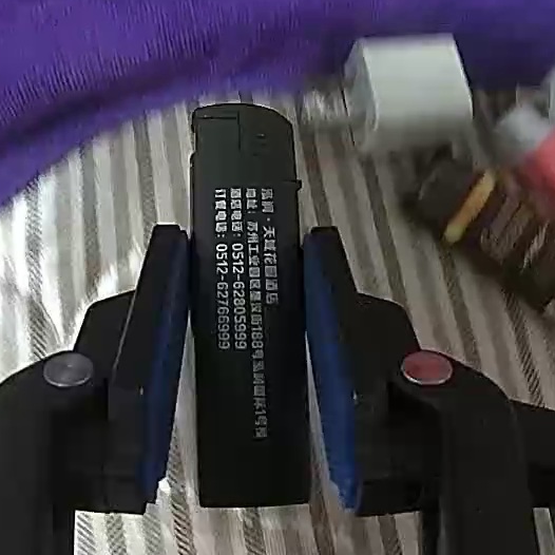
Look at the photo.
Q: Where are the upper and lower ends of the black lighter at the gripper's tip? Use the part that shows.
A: x=237, y=102 and x=261, y=508
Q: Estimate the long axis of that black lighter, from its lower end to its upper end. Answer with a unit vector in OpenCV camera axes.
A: [-0.07, -0.98, 0.20]
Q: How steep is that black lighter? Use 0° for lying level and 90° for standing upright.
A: 4 degrees
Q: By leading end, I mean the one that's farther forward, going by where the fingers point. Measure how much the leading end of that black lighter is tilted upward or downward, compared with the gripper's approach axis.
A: 45 degrees up
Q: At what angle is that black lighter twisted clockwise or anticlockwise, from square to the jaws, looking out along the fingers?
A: 4 degrees anticlockwise
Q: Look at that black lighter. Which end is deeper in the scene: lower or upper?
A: Upper
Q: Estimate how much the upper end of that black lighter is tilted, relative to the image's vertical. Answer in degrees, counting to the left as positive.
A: 3
